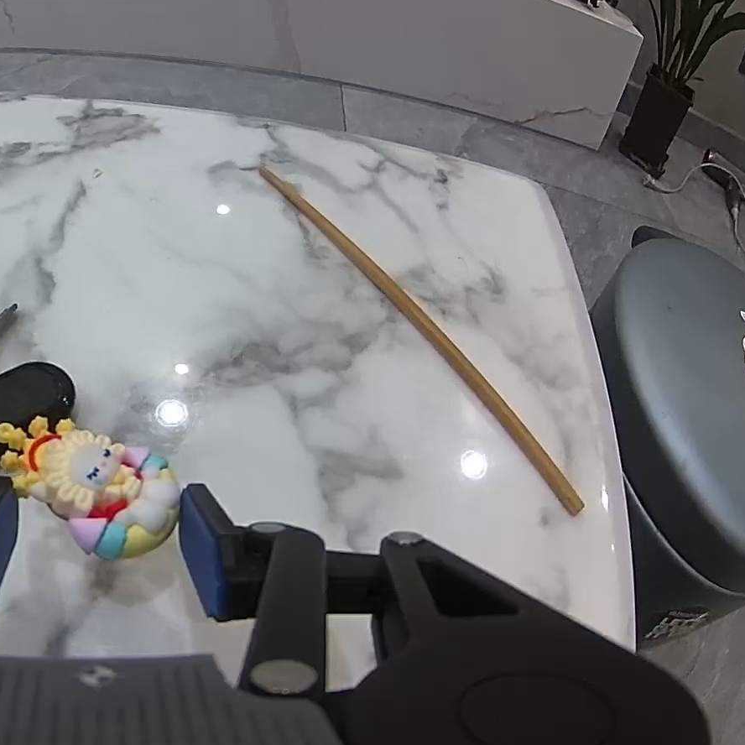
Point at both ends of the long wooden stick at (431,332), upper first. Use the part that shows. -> (261,167) and (580,511)
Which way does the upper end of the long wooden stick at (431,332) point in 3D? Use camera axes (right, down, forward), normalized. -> (-0.64, -0.71, 0.29)
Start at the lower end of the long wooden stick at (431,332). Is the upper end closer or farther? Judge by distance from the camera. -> Farther.
